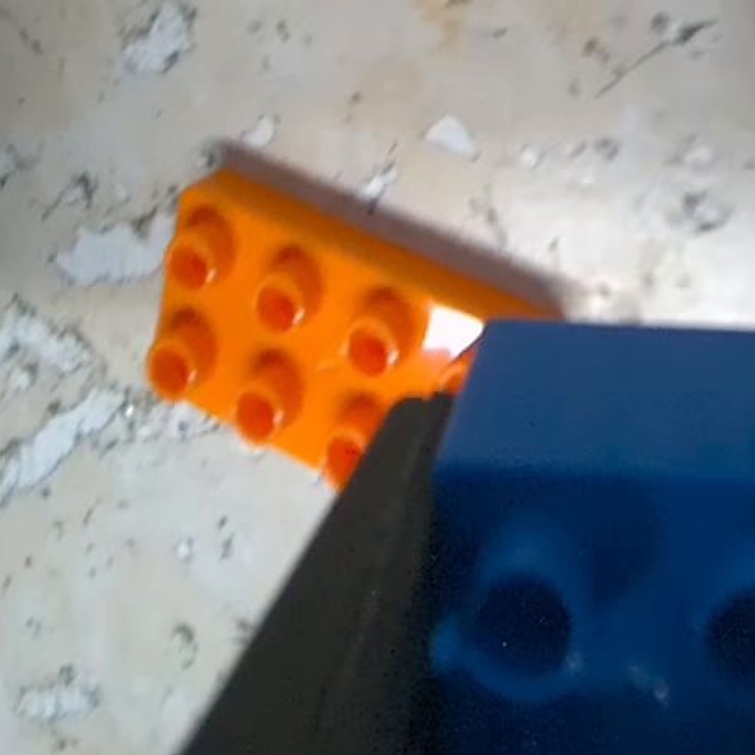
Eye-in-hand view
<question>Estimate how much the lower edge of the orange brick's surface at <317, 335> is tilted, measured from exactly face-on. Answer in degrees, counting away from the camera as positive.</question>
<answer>23</answer>
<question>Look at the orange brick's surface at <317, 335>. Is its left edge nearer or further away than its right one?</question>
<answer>Further away.</answer>
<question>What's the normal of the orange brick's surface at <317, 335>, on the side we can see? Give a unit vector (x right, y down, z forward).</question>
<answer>x=-0.48, y=0.36, z=-0.80</answer>
